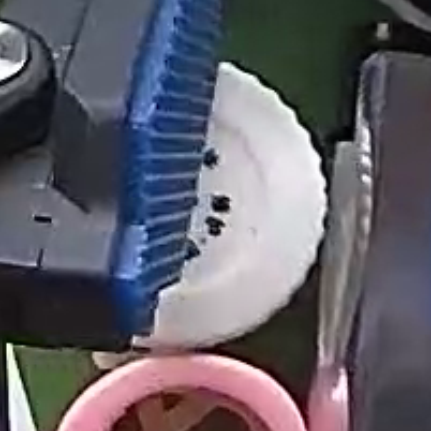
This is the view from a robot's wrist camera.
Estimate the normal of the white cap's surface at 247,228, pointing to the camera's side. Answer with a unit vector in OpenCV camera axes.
[0.10, -0.01, -1.00]

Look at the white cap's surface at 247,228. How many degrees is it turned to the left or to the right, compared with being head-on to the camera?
7° right.

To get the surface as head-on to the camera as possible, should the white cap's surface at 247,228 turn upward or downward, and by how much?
0°.

